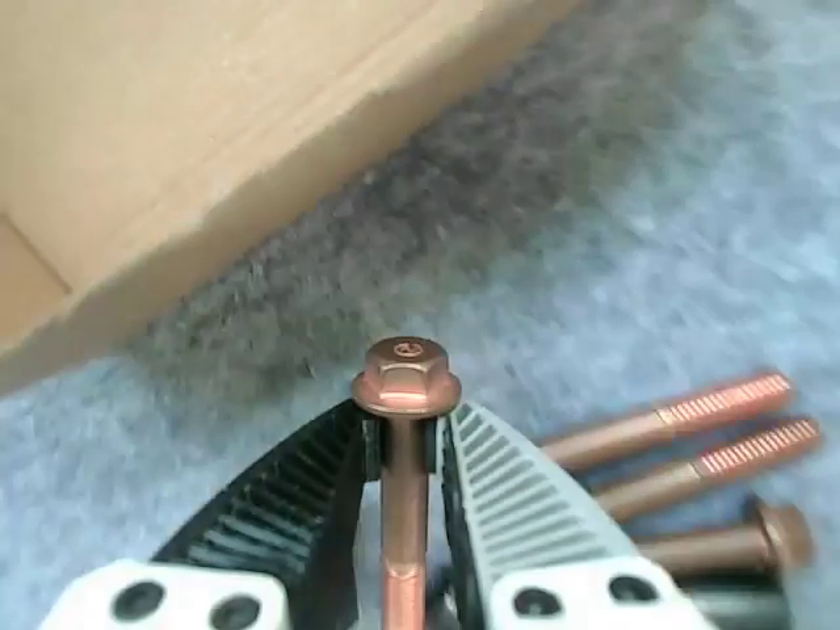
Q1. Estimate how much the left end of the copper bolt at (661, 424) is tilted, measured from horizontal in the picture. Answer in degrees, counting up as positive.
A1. -18

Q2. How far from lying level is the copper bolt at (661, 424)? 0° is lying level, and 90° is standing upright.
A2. 3 deg.

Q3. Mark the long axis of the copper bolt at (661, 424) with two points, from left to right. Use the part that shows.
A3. (546, 460) and (790, 383)

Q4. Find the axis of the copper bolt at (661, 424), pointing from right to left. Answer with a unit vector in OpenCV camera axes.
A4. (-0.94, 0.33, 0.10)

